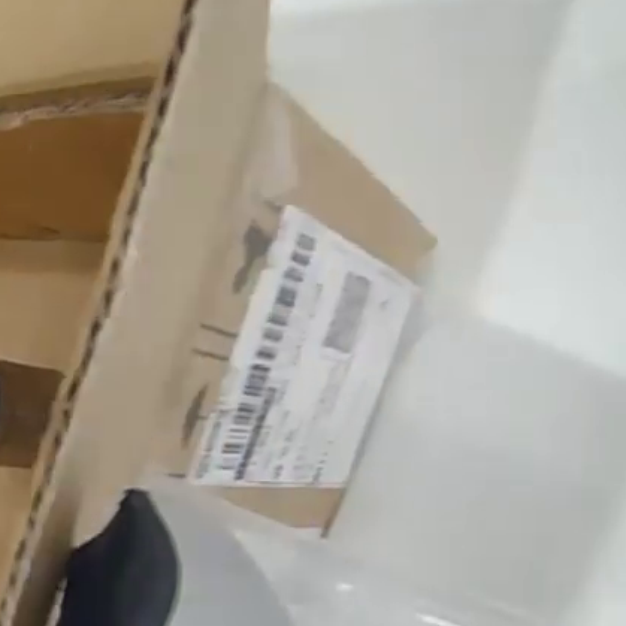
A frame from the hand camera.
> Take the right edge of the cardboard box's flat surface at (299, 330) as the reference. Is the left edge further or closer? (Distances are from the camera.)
closer
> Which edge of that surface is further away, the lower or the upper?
the lower edge
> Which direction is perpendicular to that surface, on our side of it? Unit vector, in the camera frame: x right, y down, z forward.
x=0.92, y=0.23, z=-0.33
